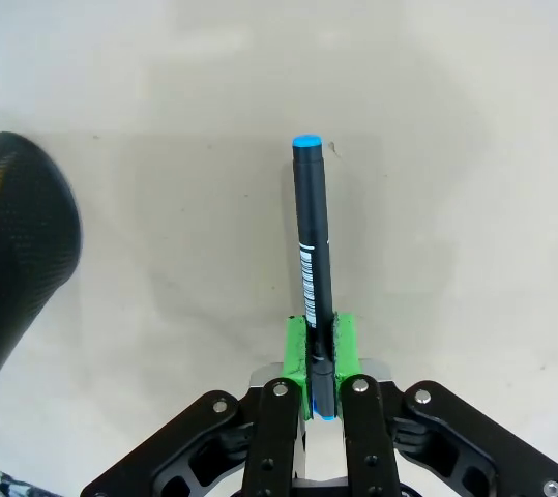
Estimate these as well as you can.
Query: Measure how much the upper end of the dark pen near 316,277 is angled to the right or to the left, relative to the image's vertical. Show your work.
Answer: Ends: upper 308,135; lower 324,419
Result: 3° to the left
